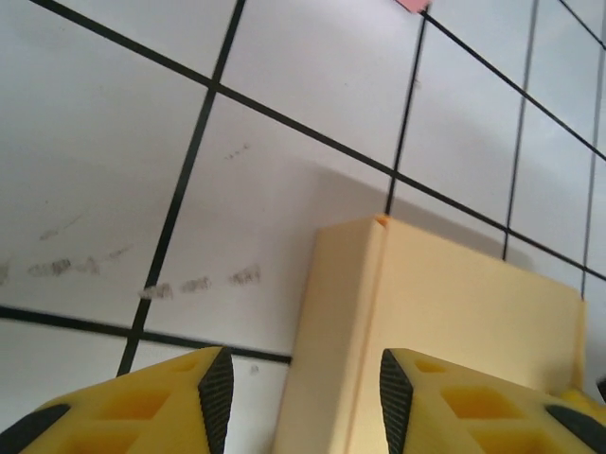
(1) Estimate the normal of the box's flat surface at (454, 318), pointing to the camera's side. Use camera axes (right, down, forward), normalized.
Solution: (0.48, -0.09, -0.87)
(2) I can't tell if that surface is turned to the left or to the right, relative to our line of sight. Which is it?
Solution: right
